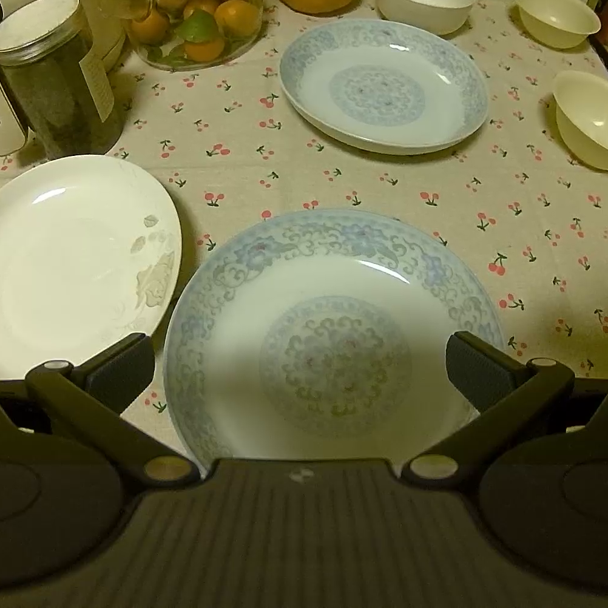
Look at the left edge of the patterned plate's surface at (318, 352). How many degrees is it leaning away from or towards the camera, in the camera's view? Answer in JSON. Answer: {"direction": "towards", "degrees": 3}
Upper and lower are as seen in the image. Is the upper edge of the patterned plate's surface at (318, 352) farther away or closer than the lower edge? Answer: Farther away.
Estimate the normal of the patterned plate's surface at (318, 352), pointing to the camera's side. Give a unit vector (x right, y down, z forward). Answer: (0.03, -0.42, -0.91)
